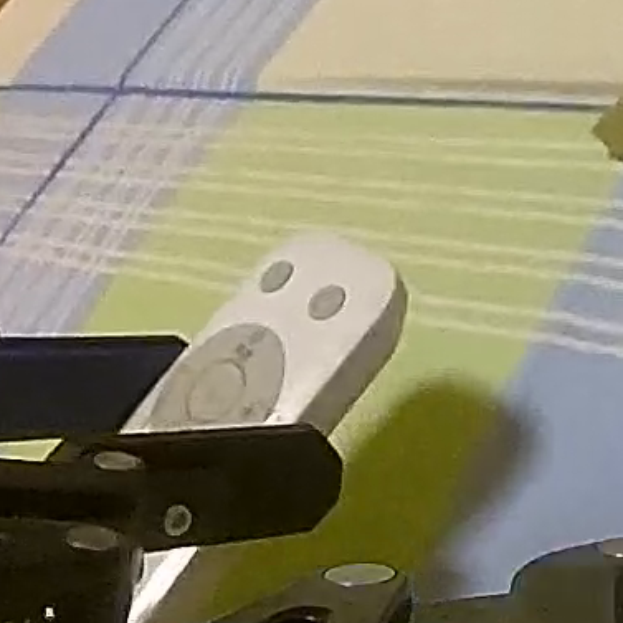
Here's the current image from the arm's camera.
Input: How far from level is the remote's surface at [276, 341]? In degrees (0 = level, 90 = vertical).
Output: 1°
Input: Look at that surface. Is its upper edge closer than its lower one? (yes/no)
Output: no
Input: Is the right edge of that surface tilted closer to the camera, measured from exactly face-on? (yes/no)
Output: yes
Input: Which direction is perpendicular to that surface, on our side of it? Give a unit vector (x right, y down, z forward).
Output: [-0.46, -0.61, -0.64]
